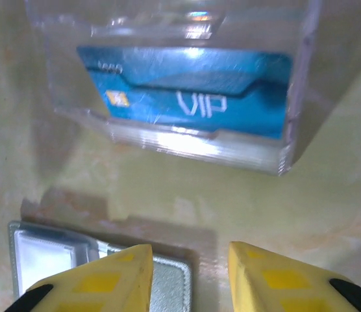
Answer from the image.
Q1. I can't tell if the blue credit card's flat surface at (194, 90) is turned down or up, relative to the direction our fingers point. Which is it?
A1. Down.

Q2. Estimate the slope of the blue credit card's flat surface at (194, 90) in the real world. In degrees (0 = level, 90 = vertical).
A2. 42 deg.

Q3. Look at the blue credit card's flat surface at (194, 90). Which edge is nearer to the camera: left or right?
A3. The right edge.

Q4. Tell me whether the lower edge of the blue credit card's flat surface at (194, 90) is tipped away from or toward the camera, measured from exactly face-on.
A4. Away from the camera.

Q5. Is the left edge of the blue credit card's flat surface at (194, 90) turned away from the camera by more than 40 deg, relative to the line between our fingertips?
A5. No.

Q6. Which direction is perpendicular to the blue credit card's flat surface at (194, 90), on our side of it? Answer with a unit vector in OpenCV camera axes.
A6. [-0.37, 0.74, -0.56]

